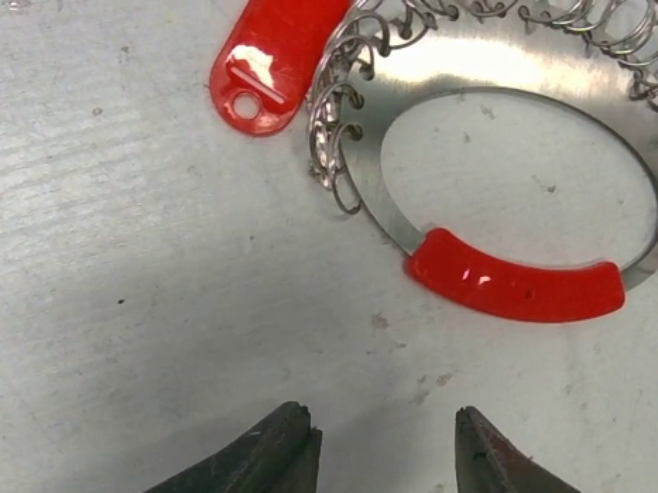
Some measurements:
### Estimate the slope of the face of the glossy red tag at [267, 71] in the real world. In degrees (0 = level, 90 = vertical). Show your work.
Normal (right, down, forward): [0.27, 0.01, -0.96]
Up: [0.31, -0.02, -0.95]
Result: 3°.

